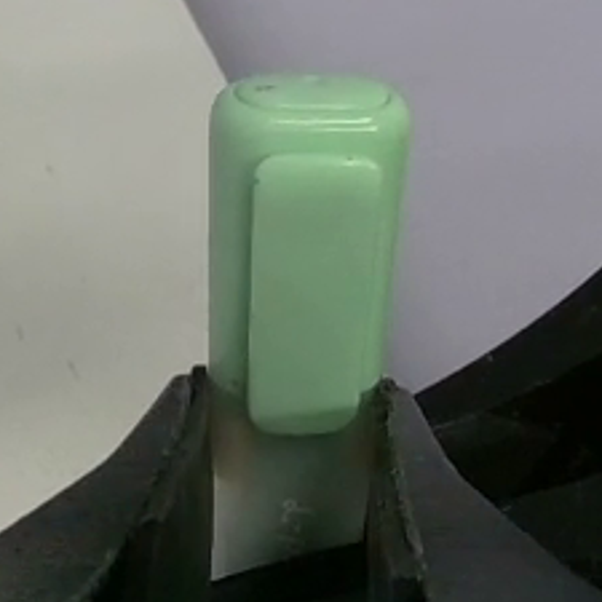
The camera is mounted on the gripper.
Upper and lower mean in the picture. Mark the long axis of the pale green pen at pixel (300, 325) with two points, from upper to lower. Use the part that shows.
(316, 74) and (283, 580)
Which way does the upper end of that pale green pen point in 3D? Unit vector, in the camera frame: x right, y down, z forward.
x=0.05, y=-0.83, z=-0.56
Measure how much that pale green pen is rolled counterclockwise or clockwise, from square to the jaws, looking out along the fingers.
CW by 4°
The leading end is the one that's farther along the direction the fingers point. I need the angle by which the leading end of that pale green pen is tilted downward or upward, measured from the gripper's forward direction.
Up by 72°
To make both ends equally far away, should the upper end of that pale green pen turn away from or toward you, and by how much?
Turn it away from me by 38°
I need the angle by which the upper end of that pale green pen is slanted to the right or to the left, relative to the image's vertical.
Right by 4°
